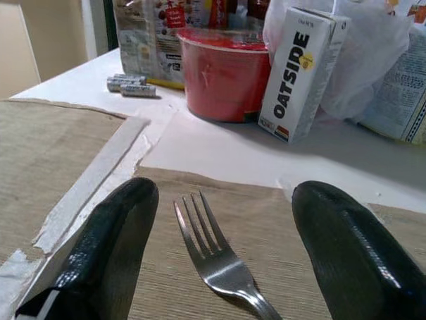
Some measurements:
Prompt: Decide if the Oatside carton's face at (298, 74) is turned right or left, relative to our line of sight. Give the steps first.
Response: Normal (right, down, forward): [-0.72, 0.36, -0.60]
Result: left

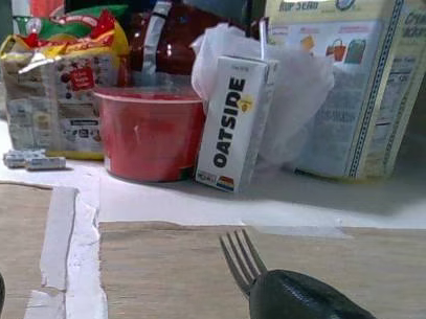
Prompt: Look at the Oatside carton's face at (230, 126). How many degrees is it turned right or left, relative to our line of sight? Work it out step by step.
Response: Normal (right, down, forward): [-0.44, 0.22, -0.87]
Result: 24° left

